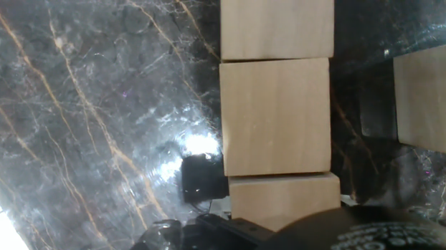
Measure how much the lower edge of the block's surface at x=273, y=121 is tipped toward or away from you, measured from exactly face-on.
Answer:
away from me by 3°
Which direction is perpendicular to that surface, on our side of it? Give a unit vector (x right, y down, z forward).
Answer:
(0.03, 0.06, -1.00)
